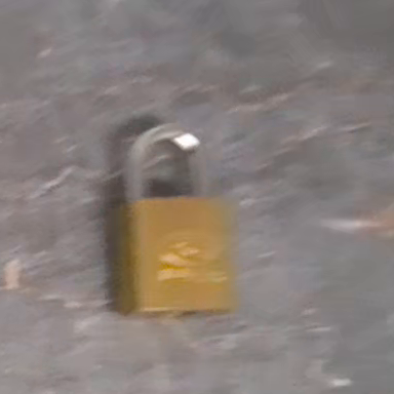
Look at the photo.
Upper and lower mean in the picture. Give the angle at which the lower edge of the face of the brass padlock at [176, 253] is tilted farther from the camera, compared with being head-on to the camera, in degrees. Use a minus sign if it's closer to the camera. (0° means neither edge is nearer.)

-12

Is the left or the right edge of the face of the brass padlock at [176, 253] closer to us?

left

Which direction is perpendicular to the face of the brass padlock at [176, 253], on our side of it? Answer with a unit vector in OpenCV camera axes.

(0.61, -0.23, -0.76)

